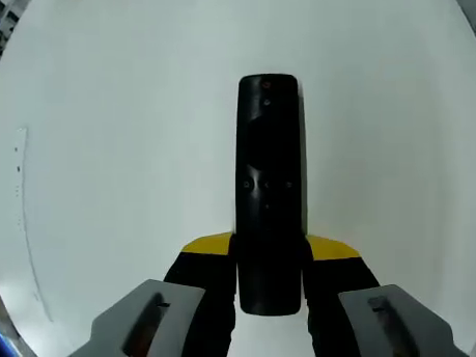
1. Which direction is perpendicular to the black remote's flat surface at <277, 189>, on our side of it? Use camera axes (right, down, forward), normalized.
(-0.13, -0.03, -0.99)
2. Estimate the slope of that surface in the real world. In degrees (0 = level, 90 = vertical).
4°.
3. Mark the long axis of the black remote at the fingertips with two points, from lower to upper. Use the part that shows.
<272, 314> and <265, 74>
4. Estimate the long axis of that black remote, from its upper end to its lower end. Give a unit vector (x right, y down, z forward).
(0.00, 1.00, -0.03)
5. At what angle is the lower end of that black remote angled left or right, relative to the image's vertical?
2° right.
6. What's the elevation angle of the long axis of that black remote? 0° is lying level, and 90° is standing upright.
1°.
